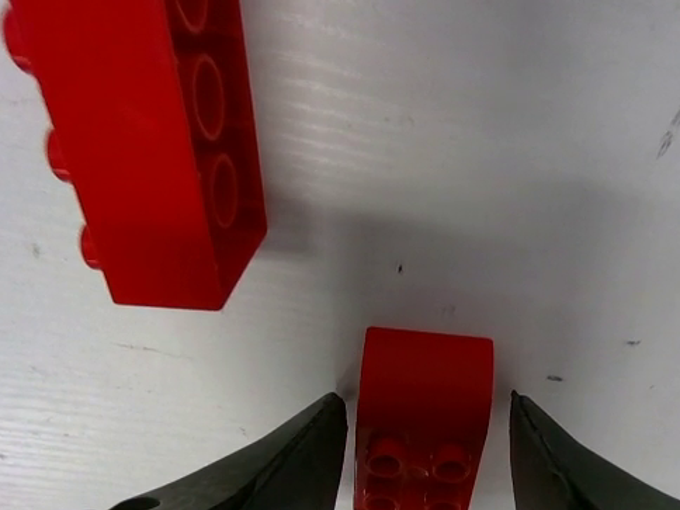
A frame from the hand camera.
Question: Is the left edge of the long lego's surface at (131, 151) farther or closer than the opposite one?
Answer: farther

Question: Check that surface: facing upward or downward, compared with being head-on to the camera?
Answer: downward

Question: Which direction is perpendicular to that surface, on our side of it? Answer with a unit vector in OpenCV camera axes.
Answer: (-0.12, 0.47, -0.87)

